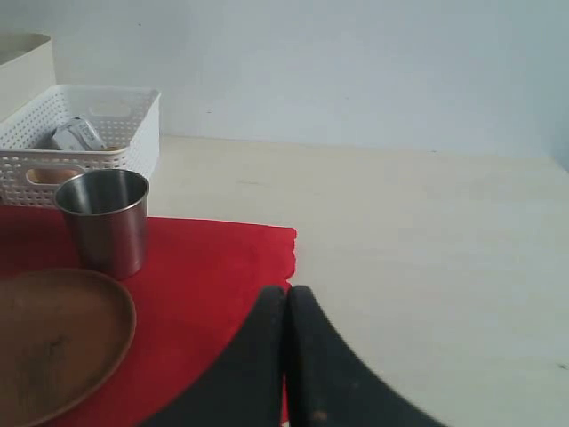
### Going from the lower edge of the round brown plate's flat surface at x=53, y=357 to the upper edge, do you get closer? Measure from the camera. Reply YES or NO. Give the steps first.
Normal (right, down, forward): [0.06, -0.84, -0.54]
Result: NO

